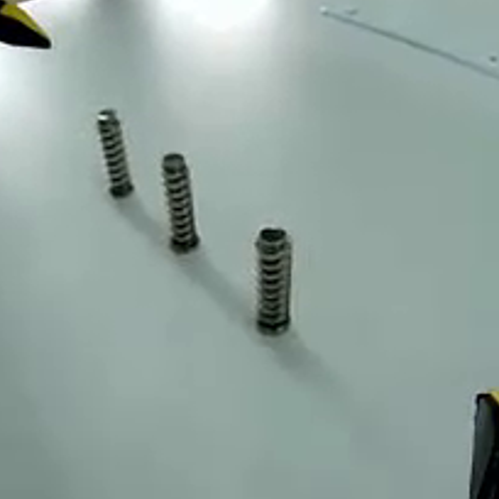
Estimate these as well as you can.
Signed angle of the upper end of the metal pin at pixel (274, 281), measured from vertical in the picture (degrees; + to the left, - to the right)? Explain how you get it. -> Ends: upper (274, 228); lower (273, 333)
Result: 0
